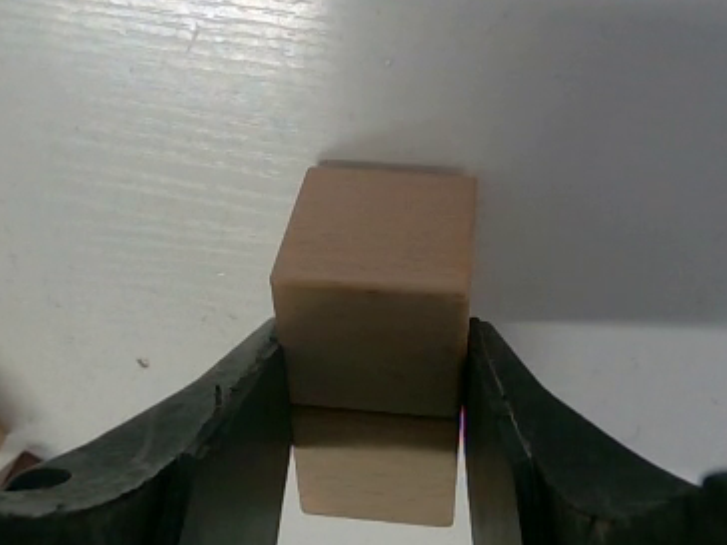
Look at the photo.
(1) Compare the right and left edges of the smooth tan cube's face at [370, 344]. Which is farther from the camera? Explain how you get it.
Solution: Normal (right, down, forward): [-0.14, 0.63, -0.76]
Result: the left edge
